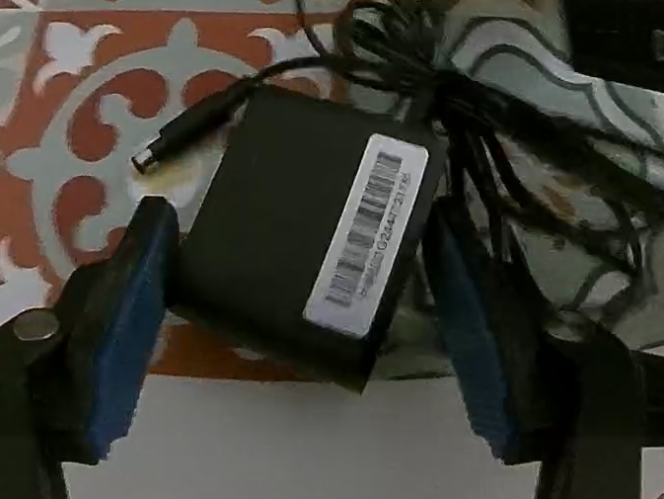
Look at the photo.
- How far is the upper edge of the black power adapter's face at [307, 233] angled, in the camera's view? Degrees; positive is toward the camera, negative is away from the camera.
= -16
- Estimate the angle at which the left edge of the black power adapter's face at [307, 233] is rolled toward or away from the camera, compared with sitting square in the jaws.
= 8 deg away from the camera
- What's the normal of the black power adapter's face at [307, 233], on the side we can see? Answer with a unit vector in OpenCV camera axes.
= [-0.08, -0.25, -0.97]
